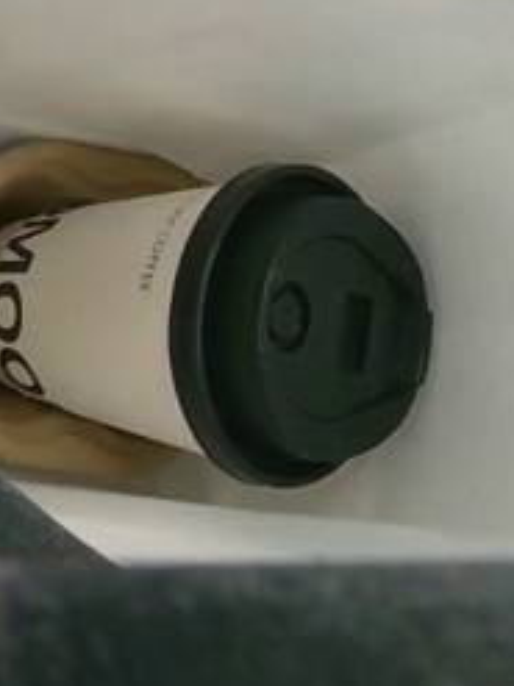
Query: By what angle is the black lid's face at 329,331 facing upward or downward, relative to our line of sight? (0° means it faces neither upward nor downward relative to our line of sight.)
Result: 6° down.
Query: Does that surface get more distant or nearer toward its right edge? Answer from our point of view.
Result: More distant.
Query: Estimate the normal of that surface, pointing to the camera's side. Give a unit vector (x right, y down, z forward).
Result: x=0.71, y=0.08, z=-0.70
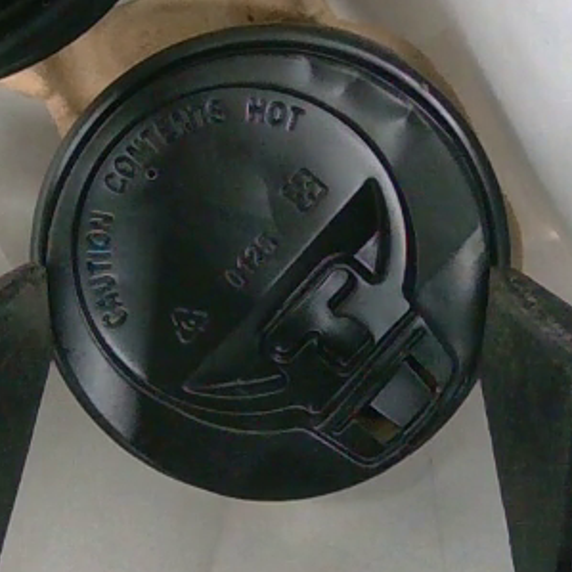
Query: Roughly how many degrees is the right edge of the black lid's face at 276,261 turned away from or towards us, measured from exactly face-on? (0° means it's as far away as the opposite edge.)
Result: 5° towards.
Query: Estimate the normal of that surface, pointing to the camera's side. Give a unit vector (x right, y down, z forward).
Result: x=-0.08, y=0.42, z=-0.90
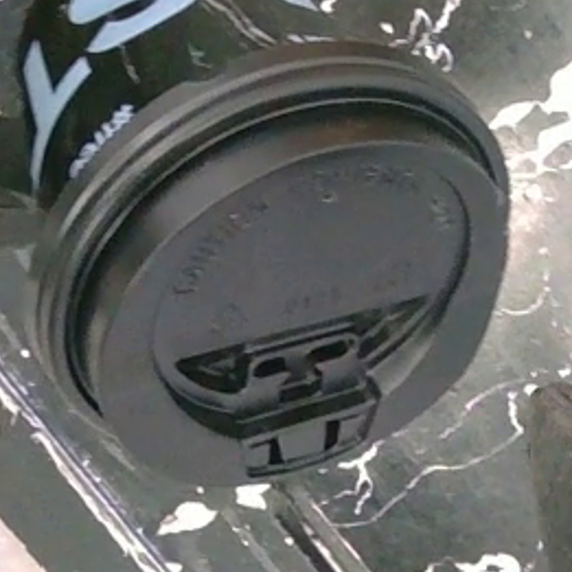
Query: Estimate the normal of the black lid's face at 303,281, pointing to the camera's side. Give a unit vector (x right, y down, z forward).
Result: x=0.41, y=0.65, z=-0.64
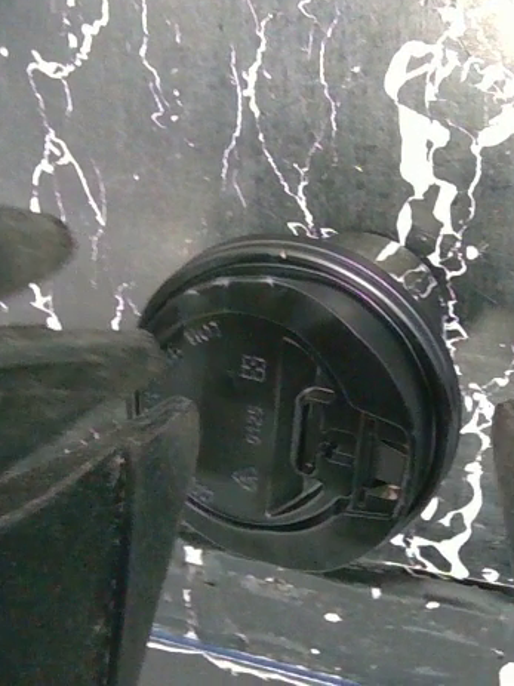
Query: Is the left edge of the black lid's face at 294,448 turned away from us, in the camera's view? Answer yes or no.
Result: Yes.
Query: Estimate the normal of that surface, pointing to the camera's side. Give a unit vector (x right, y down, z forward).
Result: x=-0.44, y=0.33, z=-0.83
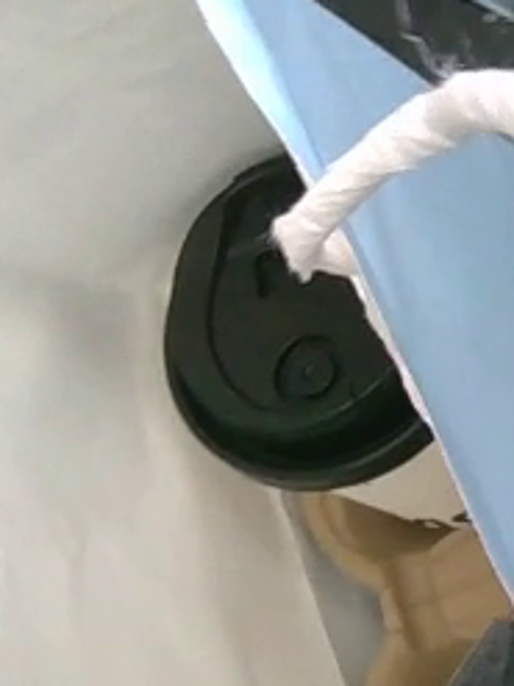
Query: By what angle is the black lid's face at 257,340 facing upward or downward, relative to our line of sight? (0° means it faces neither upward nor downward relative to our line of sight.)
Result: 7° up.
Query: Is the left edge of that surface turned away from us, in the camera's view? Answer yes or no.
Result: Yes.
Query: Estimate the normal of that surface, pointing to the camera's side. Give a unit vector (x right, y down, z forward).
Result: x=-0.43, y=-0.11, z=-0.90
